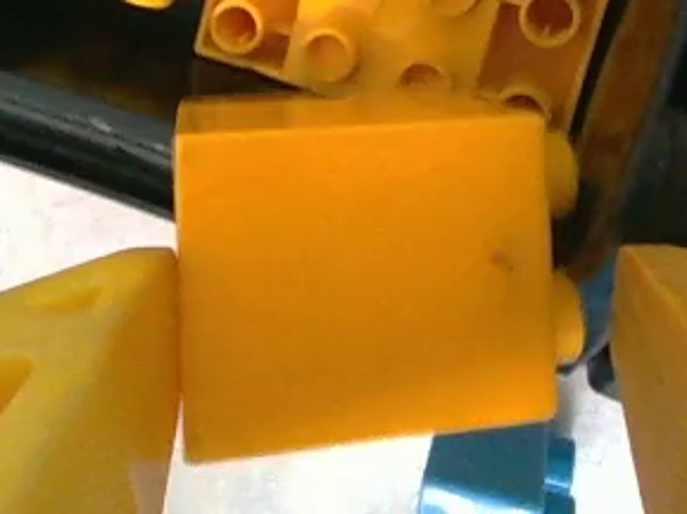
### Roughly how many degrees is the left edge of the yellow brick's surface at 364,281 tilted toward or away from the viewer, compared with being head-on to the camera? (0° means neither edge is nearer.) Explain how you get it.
Normal (right, down, forward): (0.04, 0.28, -0.96)
Result: 4° toward the viewer

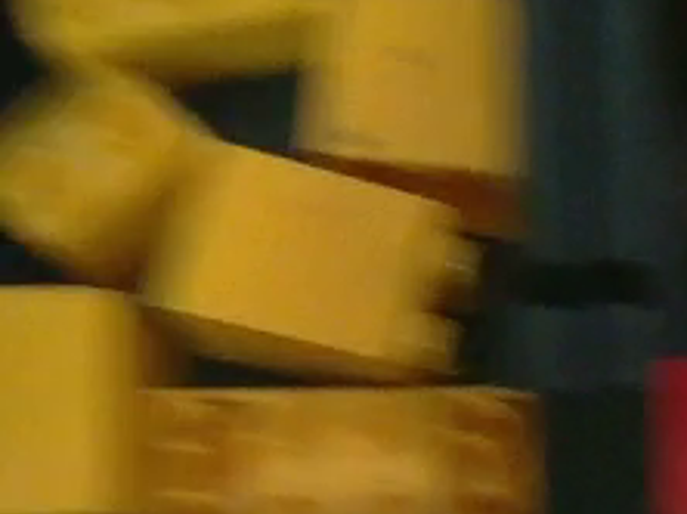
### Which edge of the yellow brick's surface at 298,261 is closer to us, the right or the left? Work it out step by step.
Normal (right, down, forward): (-0.13, -0.35, -0.93)
Result: The right edge

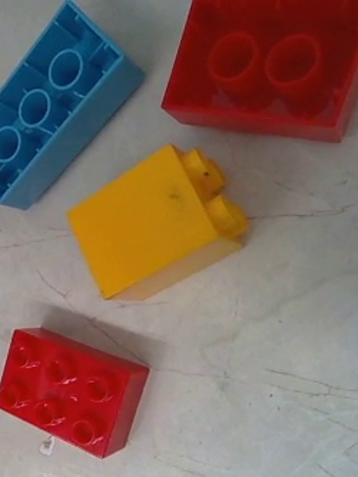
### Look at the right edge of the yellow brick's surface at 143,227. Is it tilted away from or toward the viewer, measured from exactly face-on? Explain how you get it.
Normal (right, down, forward): (-0.31, -0.11, -0.95)
Result: Toward the viewer

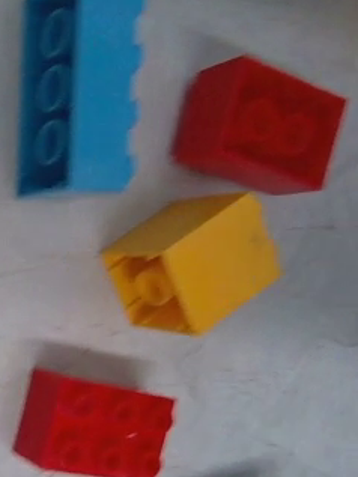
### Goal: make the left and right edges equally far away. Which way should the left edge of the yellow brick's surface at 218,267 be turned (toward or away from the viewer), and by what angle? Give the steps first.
Normal (right, down, forward): (0.67, -0.01, -0.74)
Result: Turn it 45° away from the viewer

